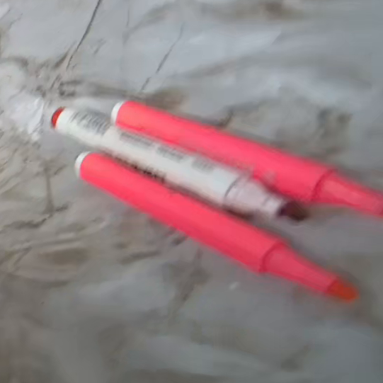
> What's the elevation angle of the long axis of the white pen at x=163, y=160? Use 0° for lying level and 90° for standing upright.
2 degrees
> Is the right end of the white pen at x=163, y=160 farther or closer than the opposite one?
closer
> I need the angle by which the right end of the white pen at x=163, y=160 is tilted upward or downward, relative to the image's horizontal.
downward by 23 degrees
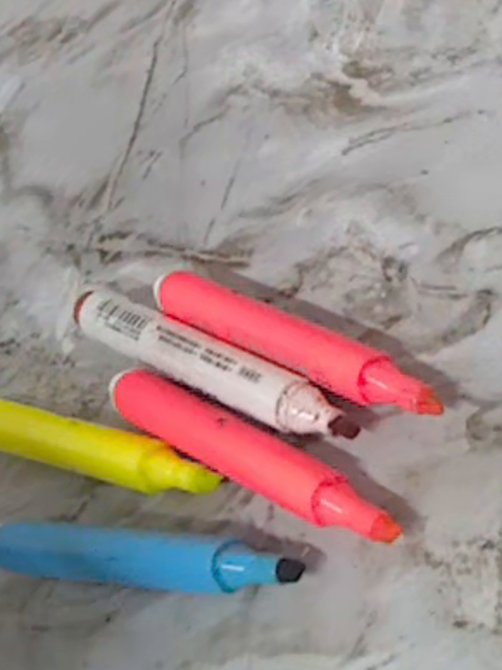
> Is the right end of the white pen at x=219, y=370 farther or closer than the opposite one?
closer
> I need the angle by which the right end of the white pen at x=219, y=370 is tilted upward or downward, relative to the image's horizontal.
downward by 25 degrees
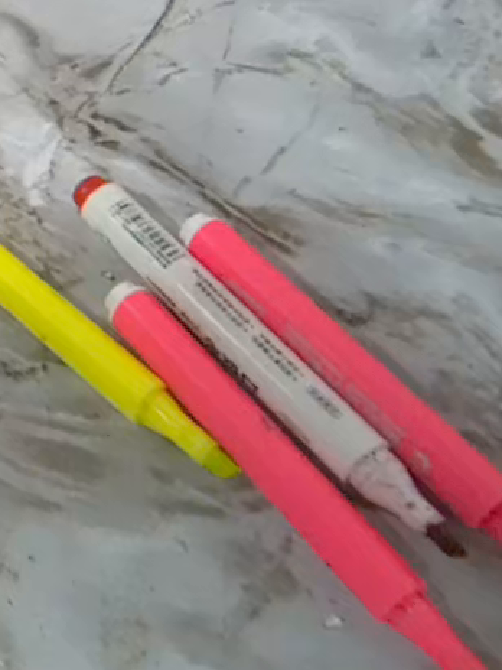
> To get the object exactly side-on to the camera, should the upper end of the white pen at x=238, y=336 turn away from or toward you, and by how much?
turn it toward me by 18 degrees
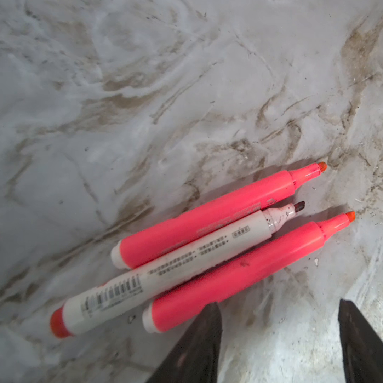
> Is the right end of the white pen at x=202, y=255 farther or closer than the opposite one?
closer
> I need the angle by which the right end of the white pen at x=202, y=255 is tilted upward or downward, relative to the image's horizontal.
upward by 26 degrees
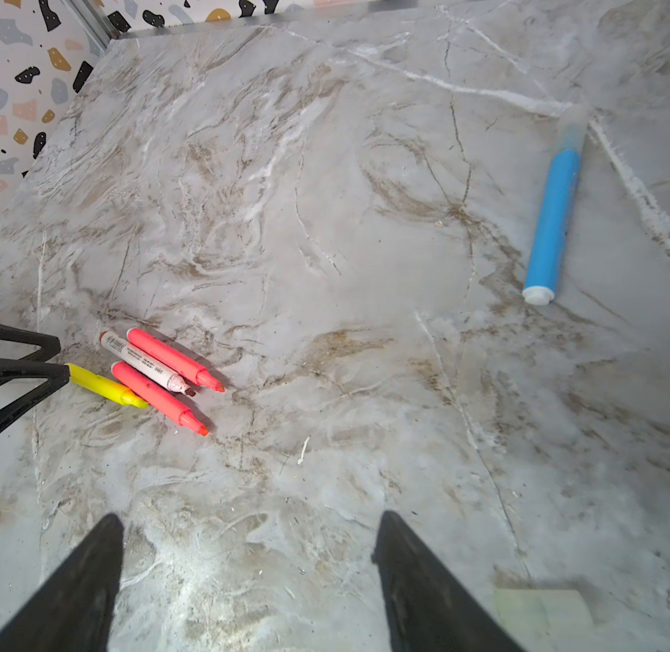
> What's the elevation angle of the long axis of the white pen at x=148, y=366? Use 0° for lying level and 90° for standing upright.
2 degrees
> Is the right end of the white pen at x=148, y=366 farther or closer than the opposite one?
closer
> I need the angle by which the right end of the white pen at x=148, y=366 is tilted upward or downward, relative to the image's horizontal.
downward by 32 degrees
